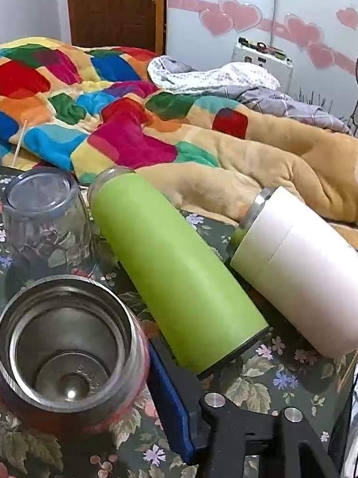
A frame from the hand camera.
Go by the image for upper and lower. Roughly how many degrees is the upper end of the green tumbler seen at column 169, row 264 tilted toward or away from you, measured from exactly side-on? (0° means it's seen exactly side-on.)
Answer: Away from me by 28°.
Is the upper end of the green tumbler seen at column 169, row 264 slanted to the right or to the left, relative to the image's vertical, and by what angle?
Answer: To the left by 35°.
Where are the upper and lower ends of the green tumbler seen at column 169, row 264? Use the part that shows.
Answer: column 99, row 174 and column 231, row 360
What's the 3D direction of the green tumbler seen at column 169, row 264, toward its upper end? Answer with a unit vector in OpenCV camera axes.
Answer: x=-0.57, y=-0.69, z=0.45
